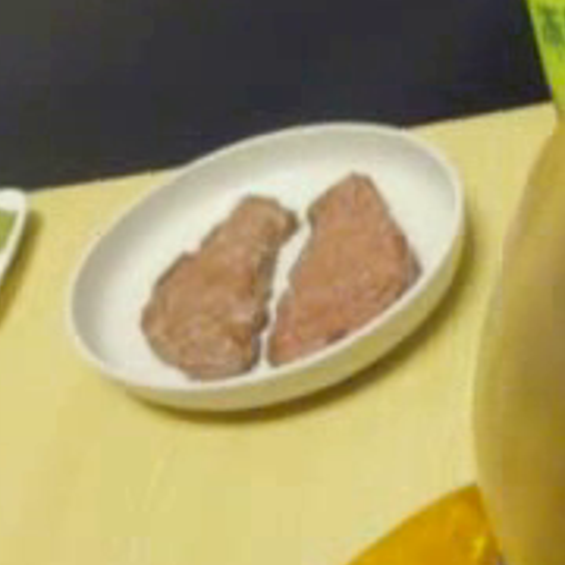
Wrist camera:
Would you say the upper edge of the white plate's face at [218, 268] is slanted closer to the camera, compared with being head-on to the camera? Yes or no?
No

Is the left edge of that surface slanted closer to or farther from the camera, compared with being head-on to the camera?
Farther from the camera

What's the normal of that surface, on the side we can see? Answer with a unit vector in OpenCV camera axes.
(-0.38, -0.70, -0.60)

